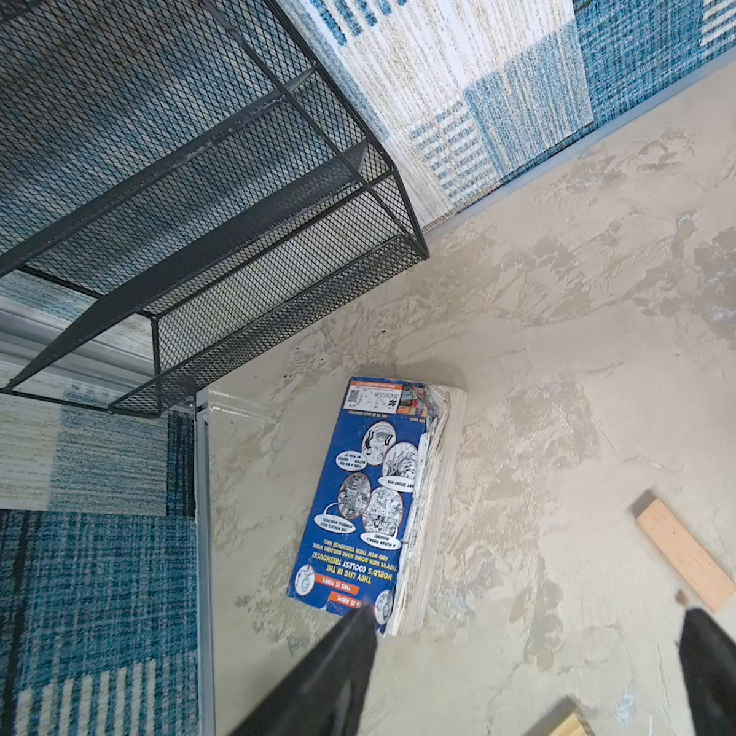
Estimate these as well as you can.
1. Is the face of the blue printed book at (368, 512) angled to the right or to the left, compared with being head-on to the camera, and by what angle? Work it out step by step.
Normal (right, down, forward): (-0.65, -0.33, -0.69)
Result: to the left by 41°
